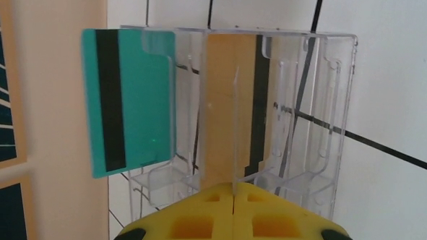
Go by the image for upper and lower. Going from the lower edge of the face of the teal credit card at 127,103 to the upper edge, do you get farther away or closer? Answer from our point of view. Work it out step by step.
Normal (right, down, forward): x=0.42, y=0.29, z=-0.86
Result: Closer.
